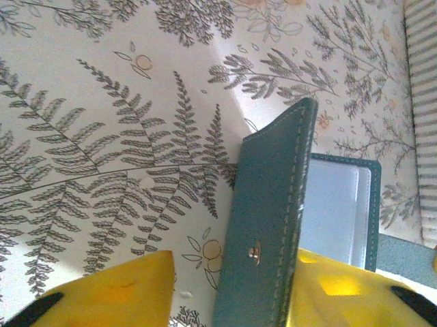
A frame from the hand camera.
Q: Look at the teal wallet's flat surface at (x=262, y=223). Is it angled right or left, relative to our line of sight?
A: left
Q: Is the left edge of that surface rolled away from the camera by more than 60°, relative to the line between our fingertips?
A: yes
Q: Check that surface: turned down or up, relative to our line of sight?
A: up
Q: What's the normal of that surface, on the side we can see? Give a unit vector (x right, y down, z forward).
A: x=-0.95, y=-0.21, z=-0.21
